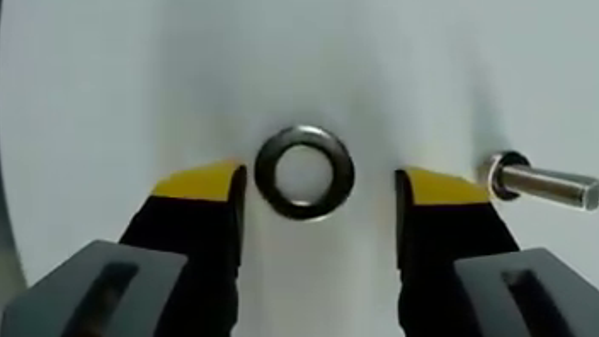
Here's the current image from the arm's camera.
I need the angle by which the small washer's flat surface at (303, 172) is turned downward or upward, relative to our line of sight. 8° downward
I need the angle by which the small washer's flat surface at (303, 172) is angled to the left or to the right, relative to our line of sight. 2° to the left
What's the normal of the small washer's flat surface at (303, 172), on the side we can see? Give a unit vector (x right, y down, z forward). [-0.04, 0.13, -0.99]
